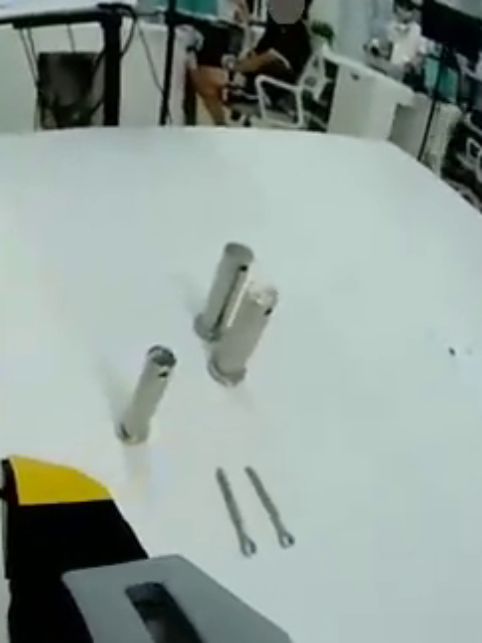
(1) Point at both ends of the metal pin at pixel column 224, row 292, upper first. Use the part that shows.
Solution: column 242, row 244 and column 203, row 339
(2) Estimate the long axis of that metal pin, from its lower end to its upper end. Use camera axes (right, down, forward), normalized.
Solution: [0.37, -0.70, -0.62]
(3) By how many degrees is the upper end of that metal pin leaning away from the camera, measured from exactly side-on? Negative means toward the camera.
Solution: -36
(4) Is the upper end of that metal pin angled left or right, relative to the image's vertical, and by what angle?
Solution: right by 23°
